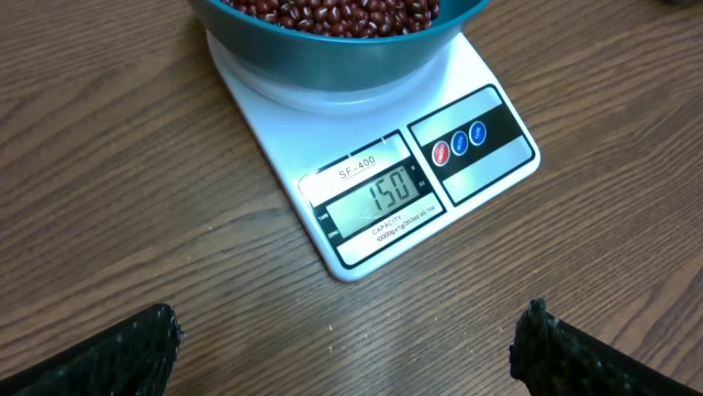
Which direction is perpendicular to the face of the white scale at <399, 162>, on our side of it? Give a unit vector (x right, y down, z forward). [0.15, -0.20, -0.97]
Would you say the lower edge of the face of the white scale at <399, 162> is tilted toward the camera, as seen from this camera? Yes
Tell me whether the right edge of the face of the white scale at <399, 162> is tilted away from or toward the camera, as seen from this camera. Away
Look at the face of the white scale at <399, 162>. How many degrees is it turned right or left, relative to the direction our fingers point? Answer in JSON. {"direction": "right", "degrees": 11}
